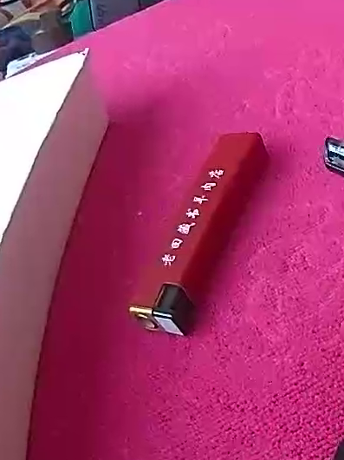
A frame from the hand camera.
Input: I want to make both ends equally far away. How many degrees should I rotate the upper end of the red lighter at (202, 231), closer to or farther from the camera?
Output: turn it closer to the camera by 34 degrees
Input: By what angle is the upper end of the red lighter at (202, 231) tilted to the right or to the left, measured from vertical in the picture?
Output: right by 25 degrees
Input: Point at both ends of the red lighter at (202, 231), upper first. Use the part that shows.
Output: (253, 130) and (158, 334)
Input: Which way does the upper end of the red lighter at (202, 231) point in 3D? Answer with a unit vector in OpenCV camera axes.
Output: [0.40, -0.76, 0.52]
